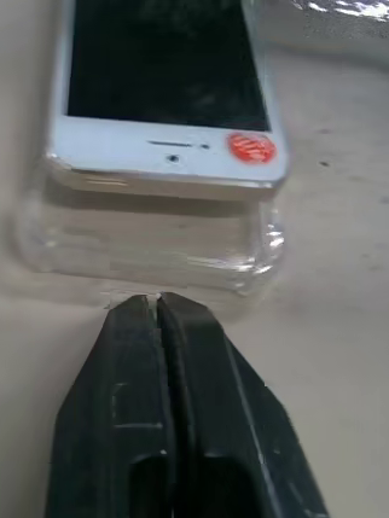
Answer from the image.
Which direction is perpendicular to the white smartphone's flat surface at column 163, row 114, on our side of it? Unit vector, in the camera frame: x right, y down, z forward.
[0.24, -0.54, -0.81]
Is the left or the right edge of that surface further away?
The right edge
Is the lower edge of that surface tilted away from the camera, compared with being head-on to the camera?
No
